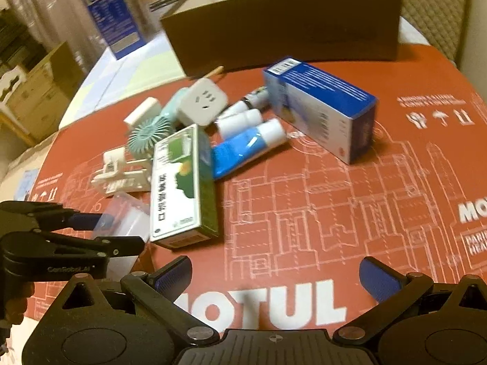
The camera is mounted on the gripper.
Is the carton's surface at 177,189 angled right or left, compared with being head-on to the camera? left
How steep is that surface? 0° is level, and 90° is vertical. 8 degrees
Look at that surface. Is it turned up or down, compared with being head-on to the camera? up
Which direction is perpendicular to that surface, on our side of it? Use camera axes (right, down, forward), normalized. [-0.39, -0.45, -0.80]
